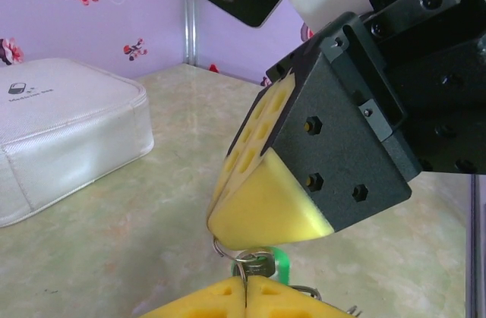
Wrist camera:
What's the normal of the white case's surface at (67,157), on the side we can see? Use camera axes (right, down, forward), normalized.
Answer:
(0.82, 0.37, -0.43)
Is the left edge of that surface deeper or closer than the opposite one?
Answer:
closer
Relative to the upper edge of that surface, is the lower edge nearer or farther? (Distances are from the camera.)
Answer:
farther
